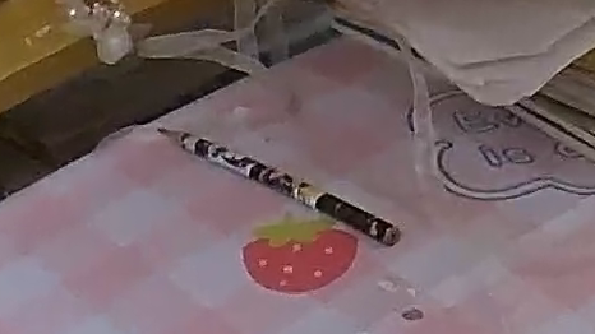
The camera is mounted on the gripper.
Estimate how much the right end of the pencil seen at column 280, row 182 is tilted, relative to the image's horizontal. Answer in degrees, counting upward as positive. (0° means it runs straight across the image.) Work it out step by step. Ends: right column 399, row 240; left column 158, row 131
Result: -24
